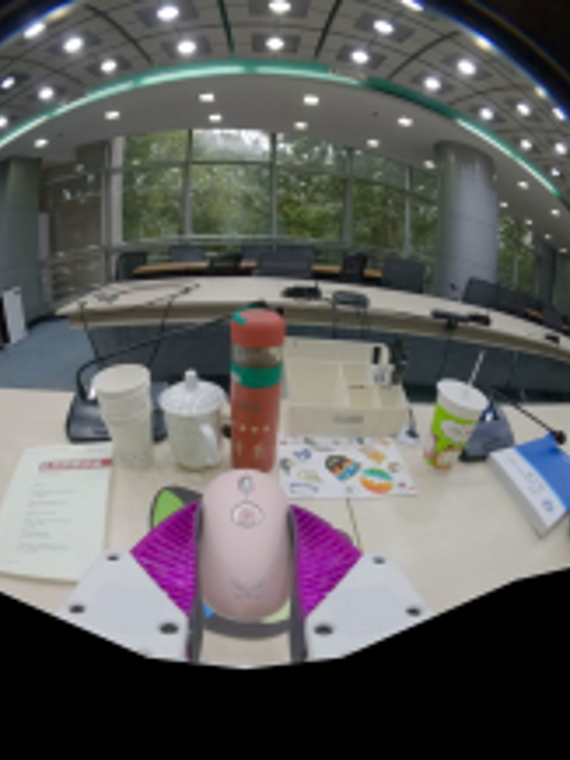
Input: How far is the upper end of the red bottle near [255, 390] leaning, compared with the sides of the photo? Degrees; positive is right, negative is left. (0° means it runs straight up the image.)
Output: 2
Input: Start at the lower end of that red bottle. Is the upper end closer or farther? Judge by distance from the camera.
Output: closer
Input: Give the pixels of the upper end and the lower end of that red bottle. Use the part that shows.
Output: [258, 310] and [252, 470]
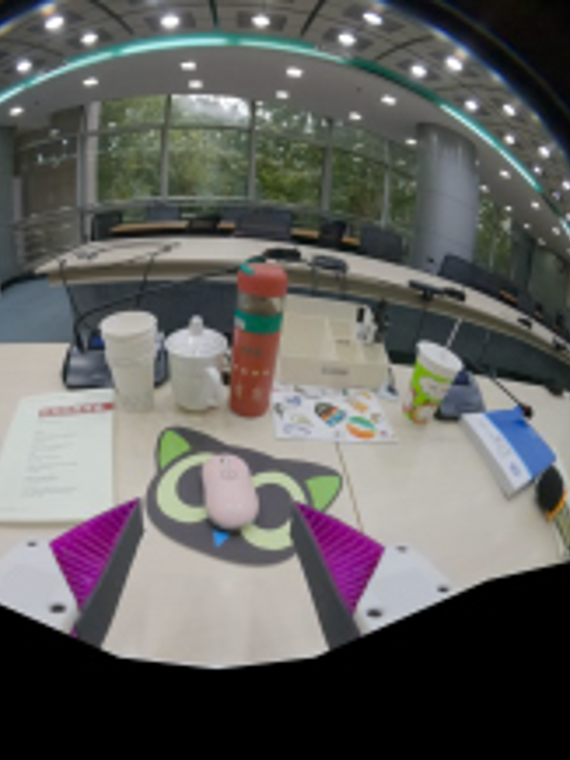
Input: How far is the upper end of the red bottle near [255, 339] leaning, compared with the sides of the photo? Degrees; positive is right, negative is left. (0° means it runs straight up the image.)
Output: 6
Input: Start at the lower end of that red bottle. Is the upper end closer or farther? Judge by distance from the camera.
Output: closer
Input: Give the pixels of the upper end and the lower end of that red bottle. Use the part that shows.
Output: [262, 263] and [247, 415]
